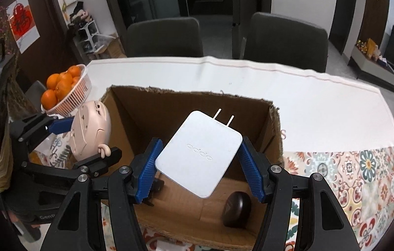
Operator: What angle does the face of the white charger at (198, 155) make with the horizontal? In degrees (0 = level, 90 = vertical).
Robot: 14 degrees
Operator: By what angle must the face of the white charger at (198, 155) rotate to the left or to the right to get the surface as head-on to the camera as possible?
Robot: turn it to the left by 2 degrees
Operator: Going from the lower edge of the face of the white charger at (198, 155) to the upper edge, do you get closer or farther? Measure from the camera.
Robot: farther
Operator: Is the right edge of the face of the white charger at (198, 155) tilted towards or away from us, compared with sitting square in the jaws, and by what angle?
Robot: away from us by 2 degrees
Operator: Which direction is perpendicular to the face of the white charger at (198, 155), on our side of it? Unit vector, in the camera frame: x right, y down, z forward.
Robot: (0.03, -0.38, -0.92)
